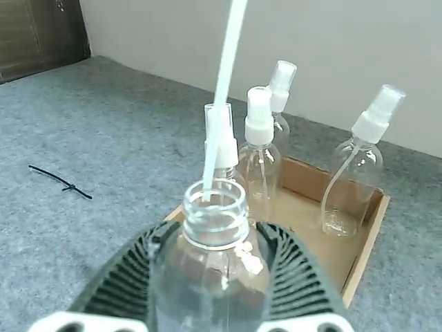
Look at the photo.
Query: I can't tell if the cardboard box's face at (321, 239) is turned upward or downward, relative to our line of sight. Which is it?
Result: upward
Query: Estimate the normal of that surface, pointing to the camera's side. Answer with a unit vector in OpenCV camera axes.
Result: [0.00, -0.79, -0.61]
